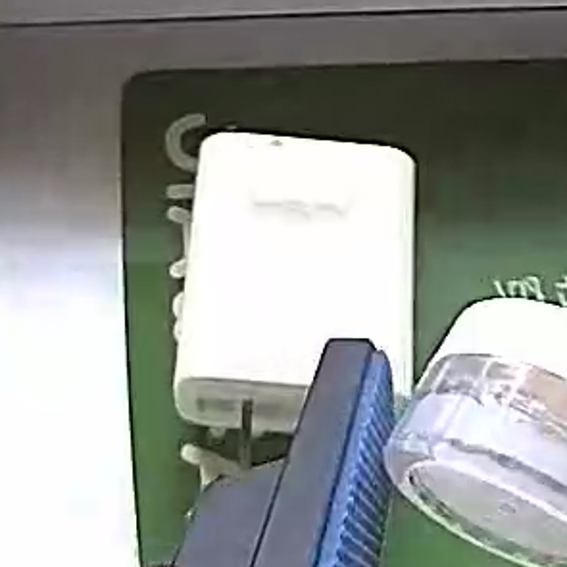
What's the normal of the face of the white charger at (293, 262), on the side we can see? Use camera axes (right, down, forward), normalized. (0.08, -0.42, -0.90)
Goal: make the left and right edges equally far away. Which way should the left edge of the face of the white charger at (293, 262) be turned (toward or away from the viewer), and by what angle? turn it 5 degrees away from the viewer
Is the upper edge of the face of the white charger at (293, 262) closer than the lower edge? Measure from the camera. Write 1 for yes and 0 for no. 0
